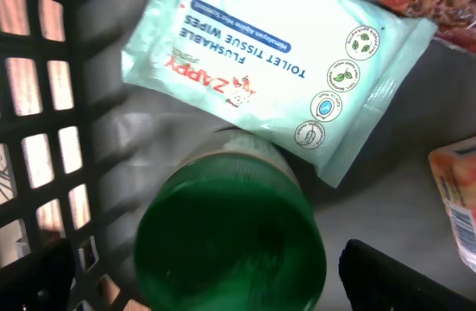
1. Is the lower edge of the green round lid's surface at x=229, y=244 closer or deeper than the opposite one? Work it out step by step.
Normal (right, down, forward): (-0.02, 0.23, -0.97)
Result: Deeper.
